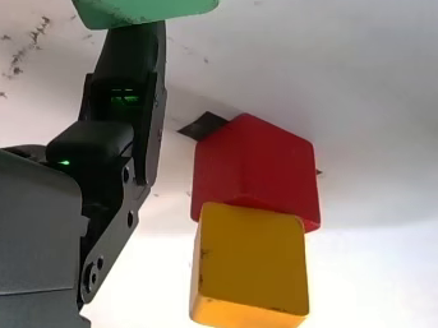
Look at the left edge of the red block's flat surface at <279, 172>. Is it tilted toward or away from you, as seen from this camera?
toward me
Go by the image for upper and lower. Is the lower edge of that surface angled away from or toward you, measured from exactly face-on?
toward me
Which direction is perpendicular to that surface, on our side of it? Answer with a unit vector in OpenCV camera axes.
[0.57, -0.41, -0.72]
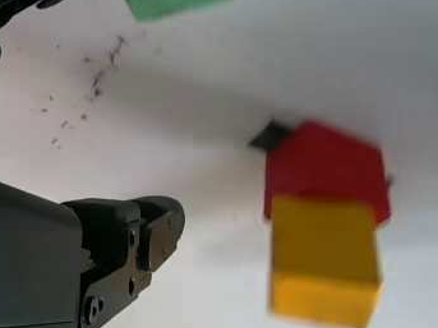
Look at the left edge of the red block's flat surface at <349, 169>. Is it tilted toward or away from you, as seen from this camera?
toward me
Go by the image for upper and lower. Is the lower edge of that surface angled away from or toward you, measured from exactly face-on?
toward me
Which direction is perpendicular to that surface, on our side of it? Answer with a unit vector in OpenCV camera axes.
[0.44, -0.55, -0.71]
